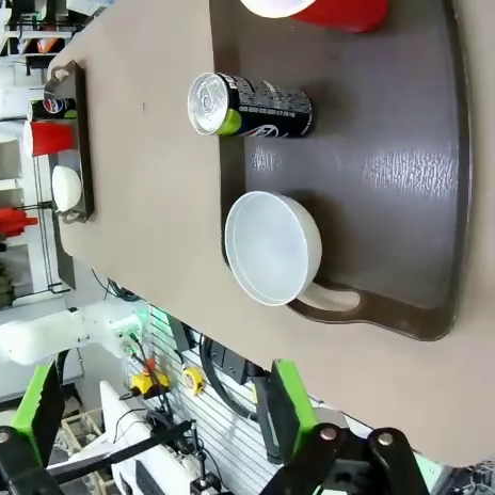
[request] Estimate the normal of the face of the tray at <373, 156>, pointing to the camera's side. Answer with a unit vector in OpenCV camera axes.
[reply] x=-0.73, y=0.16, z=-0.66
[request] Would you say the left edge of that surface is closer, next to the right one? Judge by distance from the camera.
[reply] No
